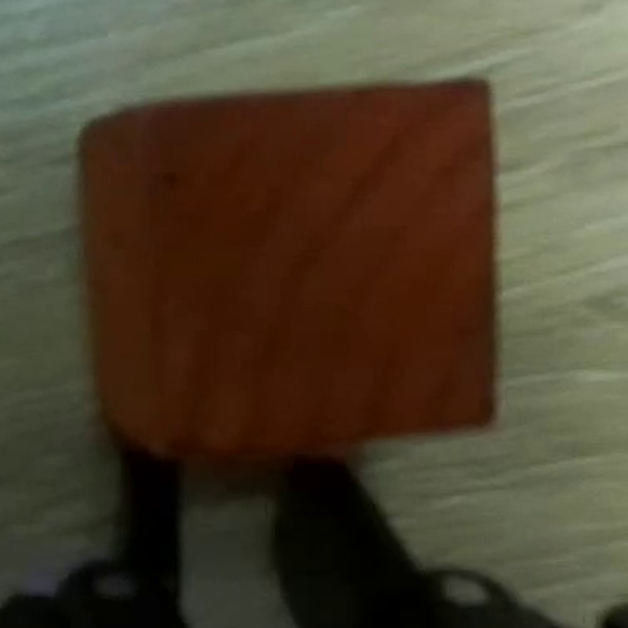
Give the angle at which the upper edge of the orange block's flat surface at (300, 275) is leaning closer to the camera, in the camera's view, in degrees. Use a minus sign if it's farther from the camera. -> 2
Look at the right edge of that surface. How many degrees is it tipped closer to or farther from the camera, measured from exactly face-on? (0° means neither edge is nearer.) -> Farther by 17 deg.
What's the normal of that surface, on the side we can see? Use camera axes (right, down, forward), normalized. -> [0.31, 0.07, -0.95]
